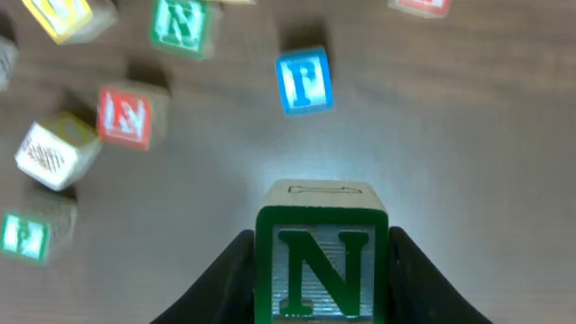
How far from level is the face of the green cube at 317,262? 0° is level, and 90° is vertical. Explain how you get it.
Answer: Normal (right, down, forward): [-0.07, 0.17, -0.98]
Up: [-0.07, 0.35, -0.93]
Result: 11 deg.
